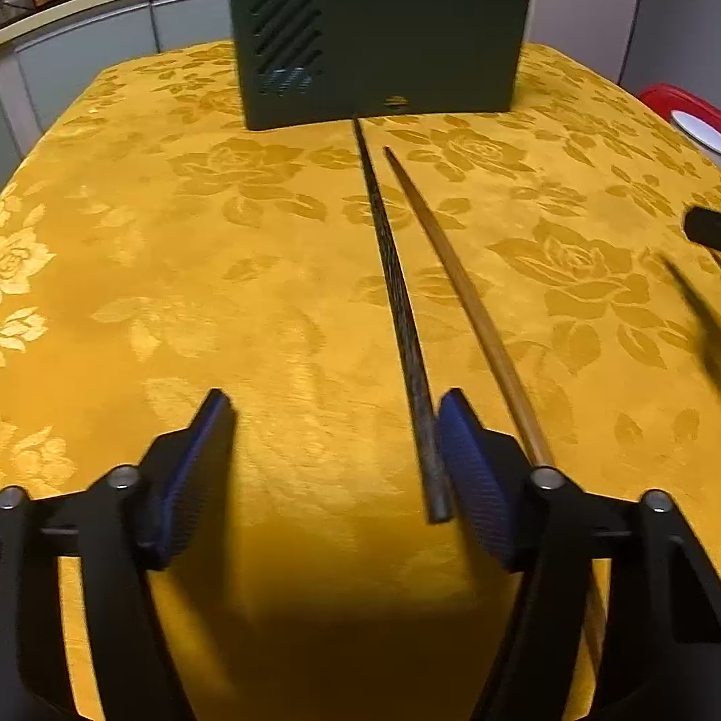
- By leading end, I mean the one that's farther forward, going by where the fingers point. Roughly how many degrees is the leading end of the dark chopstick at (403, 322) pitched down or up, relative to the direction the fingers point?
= up by 33°
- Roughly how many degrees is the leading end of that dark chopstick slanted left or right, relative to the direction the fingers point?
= left by 4°
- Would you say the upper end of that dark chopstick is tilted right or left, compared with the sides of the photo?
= left
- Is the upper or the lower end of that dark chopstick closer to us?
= the lower end
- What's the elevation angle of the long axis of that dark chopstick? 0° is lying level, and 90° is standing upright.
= 0°
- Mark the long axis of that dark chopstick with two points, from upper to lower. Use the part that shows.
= (356, 121) and (439, 523)
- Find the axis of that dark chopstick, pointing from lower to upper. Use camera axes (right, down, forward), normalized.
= [-0.10, -0.84, 0.53]
